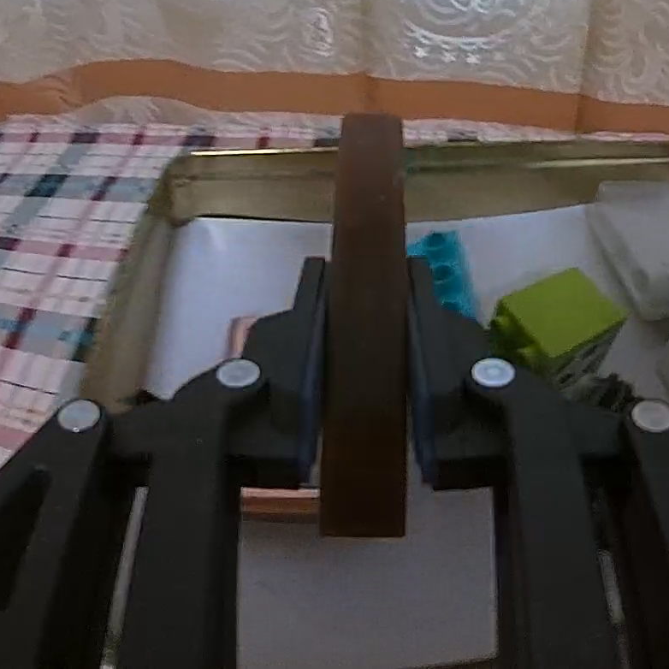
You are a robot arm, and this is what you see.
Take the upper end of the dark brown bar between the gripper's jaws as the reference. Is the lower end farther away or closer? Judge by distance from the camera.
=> Closer
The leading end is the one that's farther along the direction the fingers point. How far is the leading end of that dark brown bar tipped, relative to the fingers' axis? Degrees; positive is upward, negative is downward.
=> 39
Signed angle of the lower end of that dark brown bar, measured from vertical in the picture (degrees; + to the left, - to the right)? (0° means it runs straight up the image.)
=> 0
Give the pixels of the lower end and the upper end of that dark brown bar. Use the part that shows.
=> 366,537 and 368,114
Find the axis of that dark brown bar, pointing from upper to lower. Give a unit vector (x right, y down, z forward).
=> [-0.03, 0.97, -0.25]
